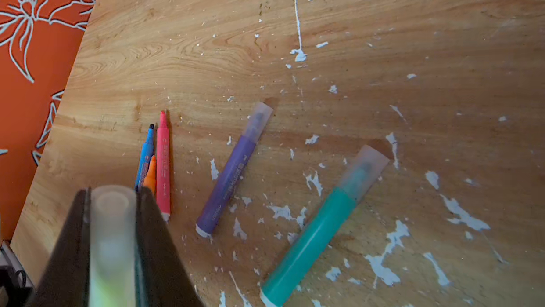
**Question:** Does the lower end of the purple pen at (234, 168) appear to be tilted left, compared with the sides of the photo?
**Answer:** yes

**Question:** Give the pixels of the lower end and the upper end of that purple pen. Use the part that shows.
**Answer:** (200, 235) and (266, 104)

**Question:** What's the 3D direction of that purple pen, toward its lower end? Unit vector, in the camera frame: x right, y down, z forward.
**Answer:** [-0.49, 0.87, 0.04]

